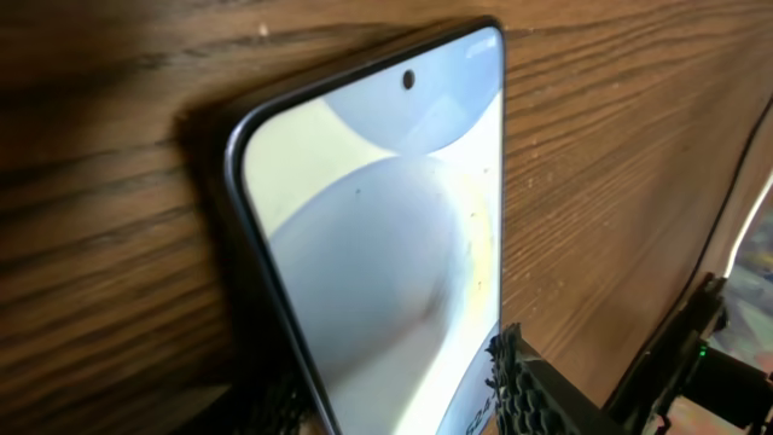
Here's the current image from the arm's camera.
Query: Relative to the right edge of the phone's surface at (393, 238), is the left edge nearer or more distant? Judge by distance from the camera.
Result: Nearer
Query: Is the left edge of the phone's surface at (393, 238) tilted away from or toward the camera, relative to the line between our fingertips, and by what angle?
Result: Toward the camera by 40°
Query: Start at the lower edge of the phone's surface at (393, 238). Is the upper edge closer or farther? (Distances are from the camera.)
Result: Closer
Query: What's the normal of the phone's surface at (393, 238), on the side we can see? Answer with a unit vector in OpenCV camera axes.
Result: [0.64, 0.31, -0.70]
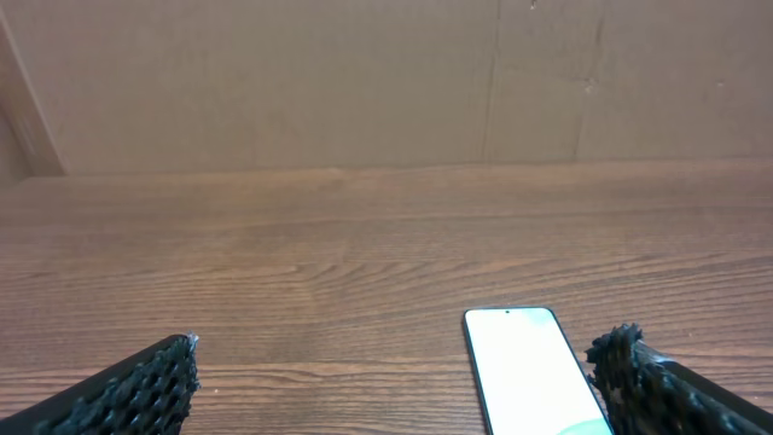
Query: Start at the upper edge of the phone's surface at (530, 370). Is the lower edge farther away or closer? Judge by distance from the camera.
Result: Closer
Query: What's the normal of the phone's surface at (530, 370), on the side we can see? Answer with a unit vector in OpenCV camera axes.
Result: [-0.04, -0.86, -0.52]
